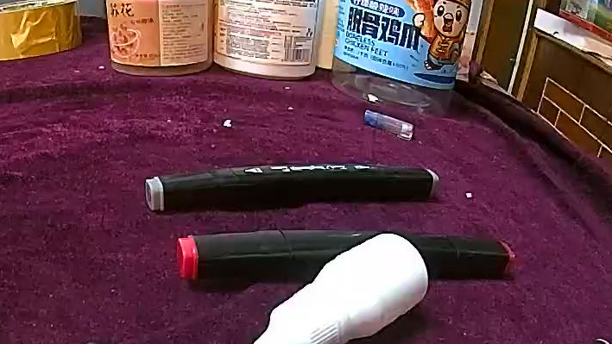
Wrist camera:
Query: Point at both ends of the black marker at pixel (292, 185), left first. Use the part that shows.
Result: (146, 199) and (437, 184)
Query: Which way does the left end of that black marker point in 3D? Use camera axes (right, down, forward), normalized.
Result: x=-0.89, y=0.06, z=-0.46
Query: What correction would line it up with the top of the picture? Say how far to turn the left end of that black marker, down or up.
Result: turn it 3 degrees up
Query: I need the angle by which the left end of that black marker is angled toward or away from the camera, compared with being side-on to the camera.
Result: 28 degrees toward
